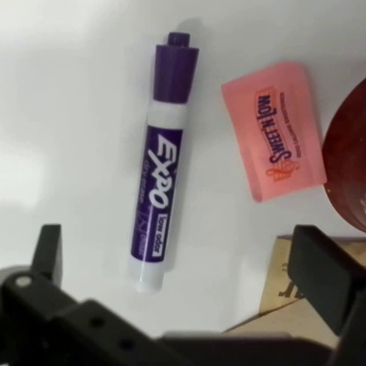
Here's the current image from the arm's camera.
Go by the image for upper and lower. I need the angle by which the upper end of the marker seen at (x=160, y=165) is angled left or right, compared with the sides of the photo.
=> 8 deg right
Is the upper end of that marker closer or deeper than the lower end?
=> closer
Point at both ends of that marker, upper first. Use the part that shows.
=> (x=179, y=32) and (x=142, y=292)
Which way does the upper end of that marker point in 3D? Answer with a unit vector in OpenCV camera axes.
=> [0.15, -0.94, -0.30]
